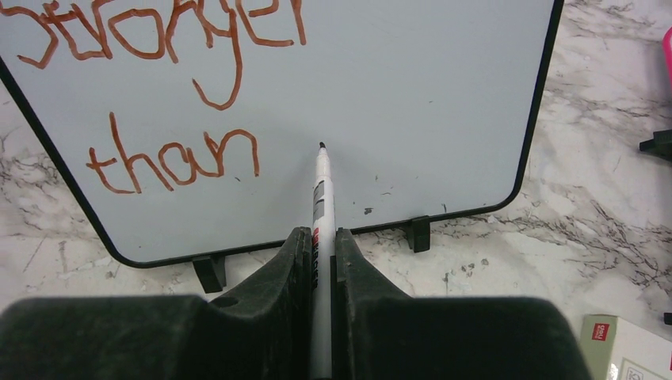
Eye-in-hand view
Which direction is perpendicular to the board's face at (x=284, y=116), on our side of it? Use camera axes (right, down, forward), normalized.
(0.13, 0.53, -0.84)

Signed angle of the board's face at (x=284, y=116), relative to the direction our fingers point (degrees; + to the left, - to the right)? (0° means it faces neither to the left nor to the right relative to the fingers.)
-8

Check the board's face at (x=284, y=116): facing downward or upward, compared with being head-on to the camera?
down

